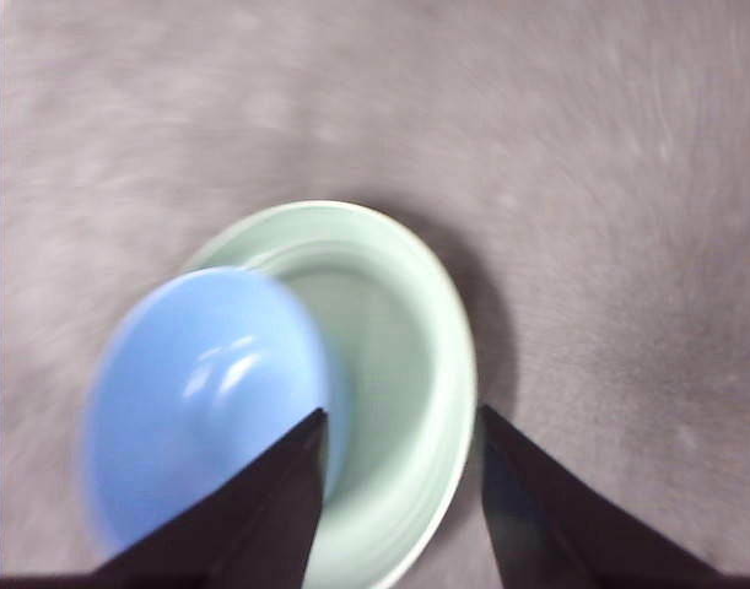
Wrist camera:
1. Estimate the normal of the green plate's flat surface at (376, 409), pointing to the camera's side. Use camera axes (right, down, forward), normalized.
x=-0.54, y=-0.29, z=-0.79
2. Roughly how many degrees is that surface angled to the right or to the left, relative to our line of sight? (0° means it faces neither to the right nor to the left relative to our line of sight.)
33° left.
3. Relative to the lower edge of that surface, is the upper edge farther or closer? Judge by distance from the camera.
Farther.
